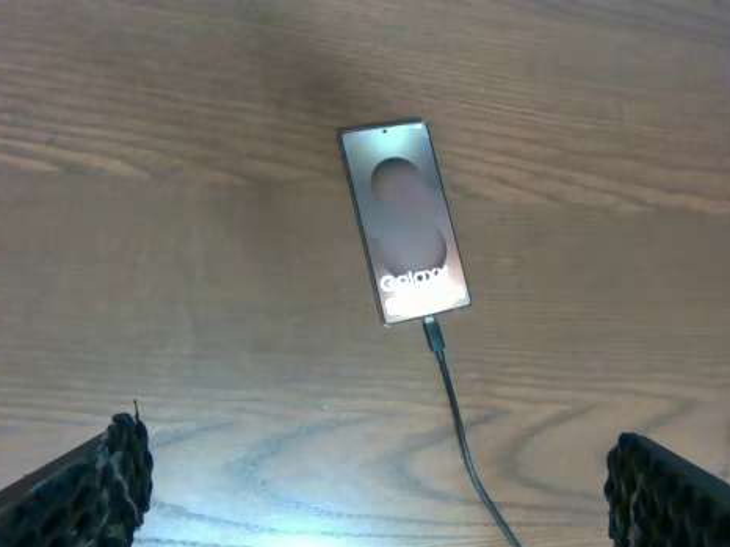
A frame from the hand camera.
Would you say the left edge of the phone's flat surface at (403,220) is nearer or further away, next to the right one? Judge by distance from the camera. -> Nearer
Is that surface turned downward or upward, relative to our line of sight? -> Upward
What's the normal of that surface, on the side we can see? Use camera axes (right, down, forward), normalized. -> (0.16, -0.15, -0.98)
